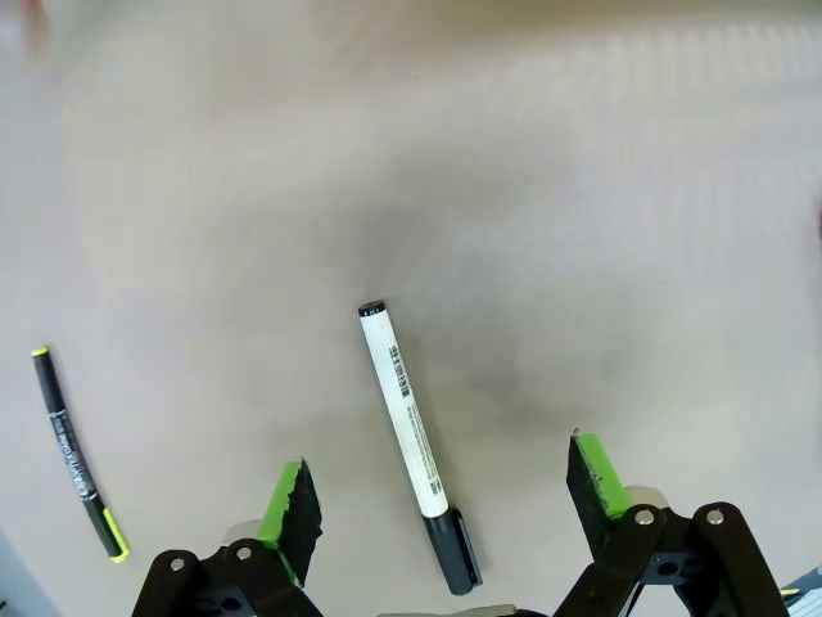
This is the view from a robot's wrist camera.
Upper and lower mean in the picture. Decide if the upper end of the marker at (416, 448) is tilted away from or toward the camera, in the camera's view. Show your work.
Ends: upper (369, 303); lower (466, 593)
Axis, lower to upper (right, down, forward): (-0.29, -0.95, -0.13)
Result: toward
